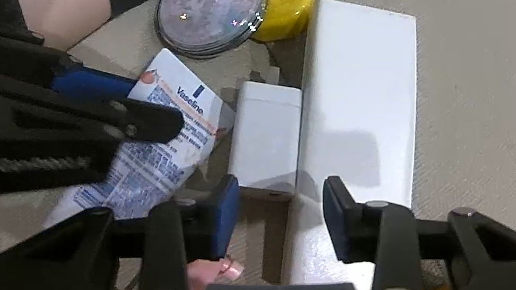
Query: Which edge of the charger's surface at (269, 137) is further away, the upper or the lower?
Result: Upper.
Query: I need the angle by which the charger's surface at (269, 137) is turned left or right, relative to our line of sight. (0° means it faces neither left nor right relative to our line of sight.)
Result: 5 deg right.
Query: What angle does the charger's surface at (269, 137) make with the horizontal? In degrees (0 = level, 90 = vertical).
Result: 3 deg.
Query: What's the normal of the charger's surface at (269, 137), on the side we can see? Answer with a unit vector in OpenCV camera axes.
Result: [0.05, -0.21, -0.98]
